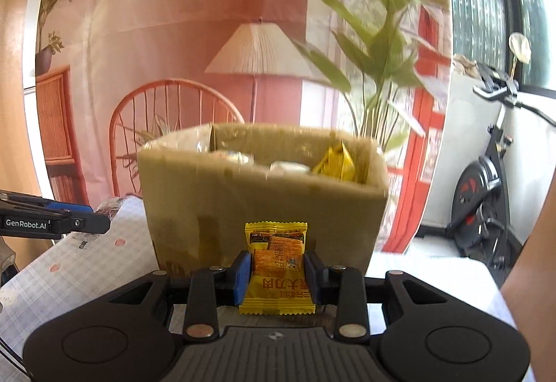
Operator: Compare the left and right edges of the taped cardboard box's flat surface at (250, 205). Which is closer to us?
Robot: Right.
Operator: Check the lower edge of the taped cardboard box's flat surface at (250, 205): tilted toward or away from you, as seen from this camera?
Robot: Away.
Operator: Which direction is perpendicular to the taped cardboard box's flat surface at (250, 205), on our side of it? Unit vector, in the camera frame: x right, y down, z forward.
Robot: x=-0.30, y=0.39, z=-0.87
